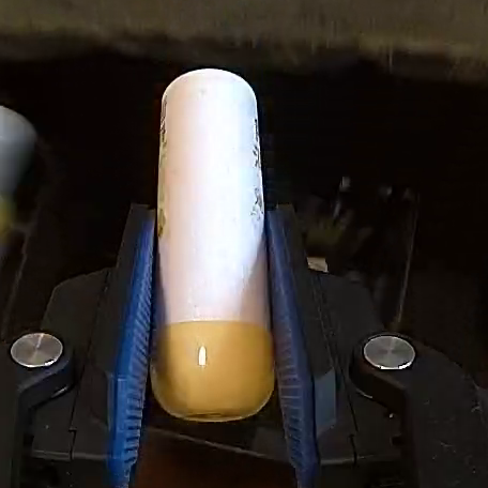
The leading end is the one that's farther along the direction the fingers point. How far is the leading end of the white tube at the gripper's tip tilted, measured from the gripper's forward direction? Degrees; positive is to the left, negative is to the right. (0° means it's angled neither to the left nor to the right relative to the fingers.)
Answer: 2
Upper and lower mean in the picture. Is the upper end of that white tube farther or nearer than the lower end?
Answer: Farther.
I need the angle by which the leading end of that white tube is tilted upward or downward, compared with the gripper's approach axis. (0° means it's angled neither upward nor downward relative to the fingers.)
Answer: Up by 36 degrees.
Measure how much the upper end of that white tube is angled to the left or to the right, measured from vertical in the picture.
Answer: Left by 2 degrees.
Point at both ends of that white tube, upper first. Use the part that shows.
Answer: (x=208, y=68) and (x=219, y=421)
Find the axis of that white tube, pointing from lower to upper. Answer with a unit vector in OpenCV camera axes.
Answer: x=-0.05, y=-0.92, z=0.40
